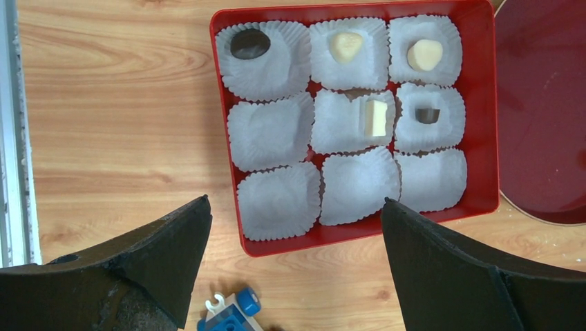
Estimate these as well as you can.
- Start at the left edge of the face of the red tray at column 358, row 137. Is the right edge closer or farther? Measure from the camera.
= farther
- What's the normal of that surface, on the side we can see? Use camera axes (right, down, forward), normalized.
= x=0.17, y=0.08, z=-0.98
